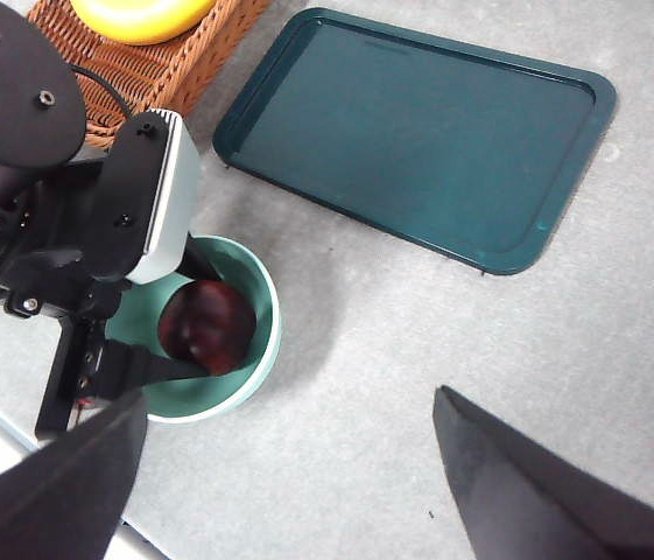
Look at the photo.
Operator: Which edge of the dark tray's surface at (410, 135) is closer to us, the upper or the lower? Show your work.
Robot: Normal (right, down, forward): [-0.21, -0.37, -0.91]
Result: lower
